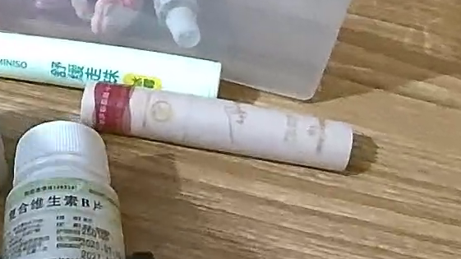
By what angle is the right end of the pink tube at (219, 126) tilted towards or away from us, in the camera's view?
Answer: 0 deg
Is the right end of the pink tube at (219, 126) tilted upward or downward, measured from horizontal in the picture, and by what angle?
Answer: down by 11 deg
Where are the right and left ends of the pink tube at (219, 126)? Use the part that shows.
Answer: (355, 153) and (81, 101)
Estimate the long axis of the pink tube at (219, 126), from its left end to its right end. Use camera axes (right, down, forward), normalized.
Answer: x=0.98, y=0.18, z=0.03
